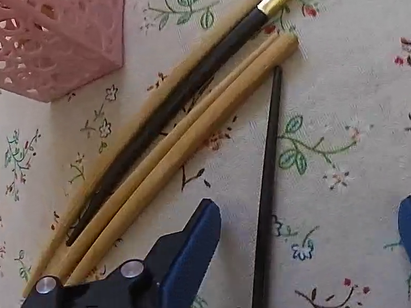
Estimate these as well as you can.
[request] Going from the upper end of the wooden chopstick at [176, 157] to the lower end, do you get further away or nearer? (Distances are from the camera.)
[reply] Further away.
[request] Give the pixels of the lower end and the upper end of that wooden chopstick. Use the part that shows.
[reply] [71, 285] and [295, 36]
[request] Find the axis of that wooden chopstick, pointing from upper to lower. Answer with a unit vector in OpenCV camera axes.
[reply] x=-0.67, y=0.69, z=0.26
